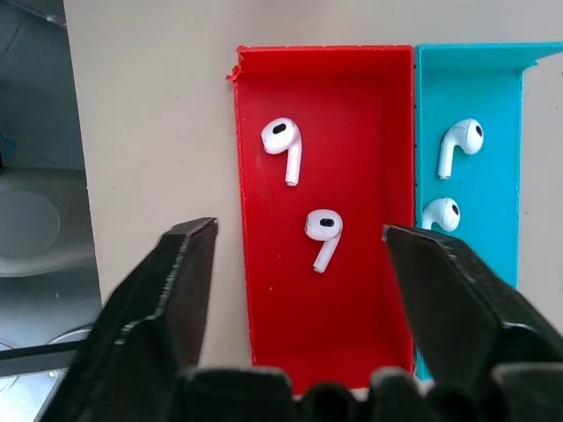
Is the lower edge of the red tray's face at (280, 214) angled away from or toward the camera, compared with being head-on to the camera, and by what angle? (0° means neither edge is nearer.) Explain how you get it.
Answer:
Normal (right, down, forward): x=0.11, y=0.10, z=-0.99
Result: away from the camera by 6 deg
